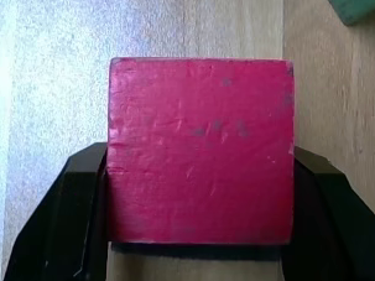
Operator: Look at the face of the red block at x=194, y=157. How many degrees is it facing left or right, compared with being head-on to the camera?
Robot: 2 deg right
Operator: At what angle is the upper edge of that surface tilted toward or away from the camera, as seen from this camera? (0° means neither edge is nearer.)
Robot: 0 deg
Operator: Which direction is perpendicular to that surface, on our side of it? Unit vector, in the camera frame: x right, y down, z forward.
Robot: [0.03, -0.04, -1.00]
